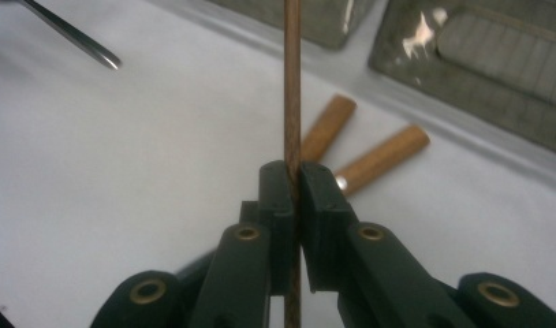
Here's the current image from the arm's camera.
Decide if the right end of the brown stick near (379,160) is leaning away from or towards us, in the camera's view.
away from us
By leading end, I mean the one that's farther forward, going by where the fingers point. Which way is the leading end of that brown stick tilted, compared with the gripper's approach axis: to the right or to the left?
to the right
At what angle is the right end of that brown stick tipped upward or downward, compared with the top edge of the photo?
33° upward
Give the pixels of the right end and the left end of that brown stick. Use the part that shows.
(424,131) and (339,186)
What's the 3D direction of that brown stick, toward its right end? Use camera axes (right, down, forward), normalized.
(0.83, -0.50, 0.24)
